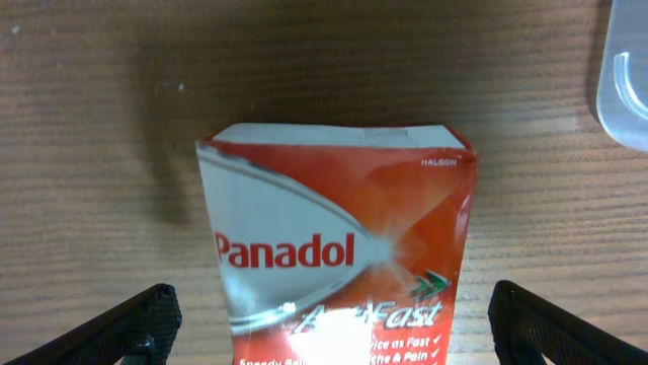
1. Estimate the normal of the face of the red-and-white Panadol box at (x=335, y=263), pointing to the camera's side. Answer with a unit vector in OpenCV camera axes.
x=0.06, y=0.24, z=-0.97
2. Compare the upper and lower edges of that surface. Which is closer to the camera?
Upper.
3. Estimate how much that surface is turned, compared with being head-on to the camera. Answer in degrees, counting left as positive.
-6
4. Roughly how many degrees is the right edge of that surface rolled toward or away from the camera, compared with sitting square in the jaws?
4° away.
